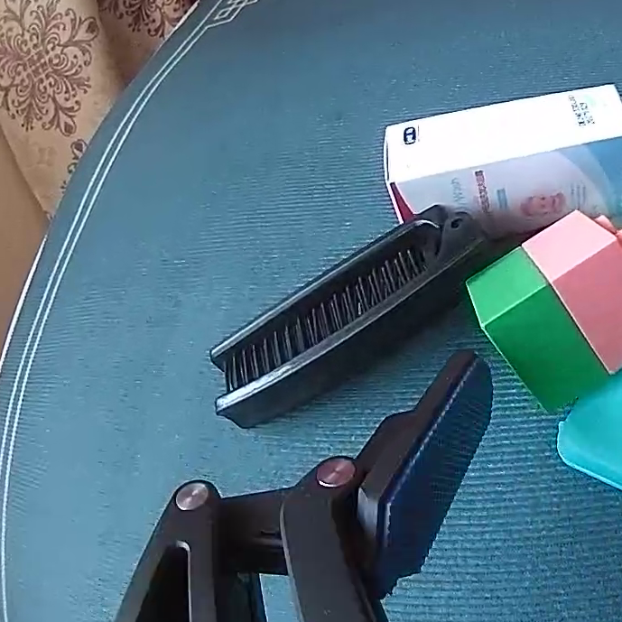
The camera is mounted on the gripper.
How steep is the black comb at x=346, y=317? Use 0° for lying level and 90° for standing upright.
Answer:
11°
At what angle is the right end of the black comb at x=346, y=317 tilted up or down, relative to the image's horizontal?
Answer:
33° up
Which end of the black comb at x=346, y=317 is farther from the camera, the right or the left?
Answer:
the left end
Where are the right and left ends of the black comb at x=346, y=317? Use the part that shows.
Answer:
x=485, y=232 and x=213, y=406
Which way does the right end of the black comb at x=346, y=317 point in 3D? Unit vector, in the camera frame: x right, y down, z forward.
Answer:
[0.79, -0.50, -0.35]
